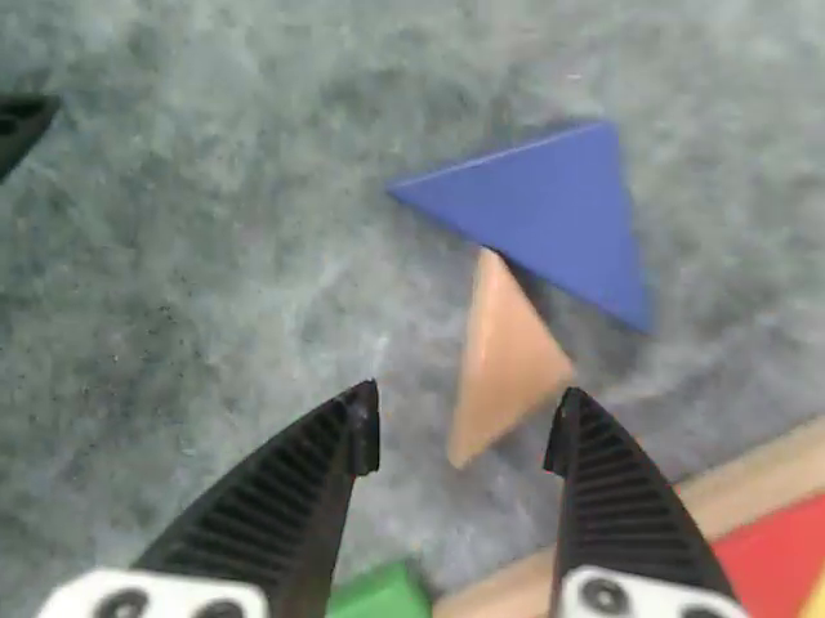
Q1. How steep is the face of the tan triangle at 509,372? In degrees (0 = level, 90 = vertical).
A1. 2 degrees

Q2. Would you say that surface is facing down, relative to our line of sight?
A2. Yes

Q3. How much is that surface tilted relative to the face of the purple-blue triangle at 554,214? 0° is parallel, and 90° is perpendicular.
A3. 4 degrees

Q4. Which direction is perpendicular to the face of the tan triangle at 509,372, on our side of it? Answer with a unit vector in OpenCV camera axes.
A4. x=0.05, y=0.20, z=-0.98

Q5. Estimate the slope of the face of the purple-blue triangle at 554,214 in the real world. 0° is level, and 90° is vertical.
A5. 2 degrees

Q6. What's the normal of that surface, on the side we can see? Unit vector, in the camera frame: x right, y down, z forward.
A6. x=-0.02, y=0.23, z=-0.97

